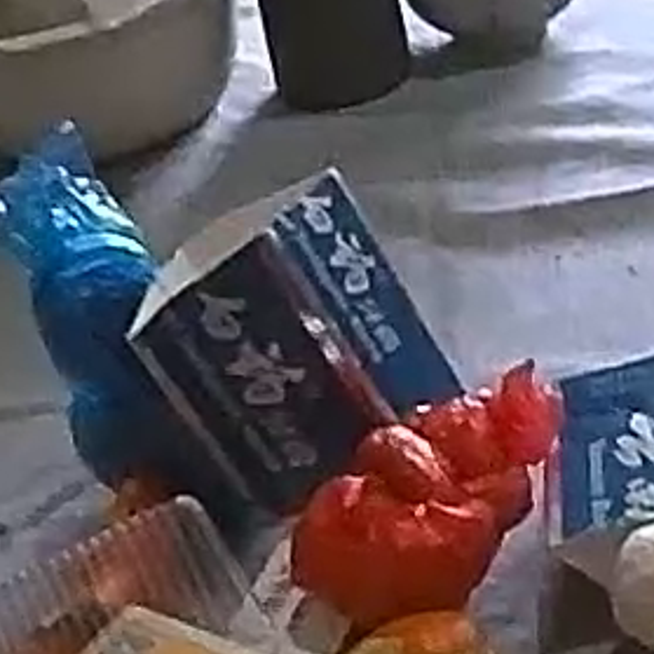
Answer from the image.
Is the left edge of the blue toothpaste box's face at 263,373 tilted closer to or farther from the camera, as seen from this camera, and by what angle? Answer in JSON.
{"direction": "farther", "degrees": 8}
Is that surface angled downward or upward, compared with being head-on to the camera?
down
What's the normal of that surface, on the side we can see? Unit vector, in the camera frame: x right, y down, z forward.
(-0.09, 0.42, -0.90)
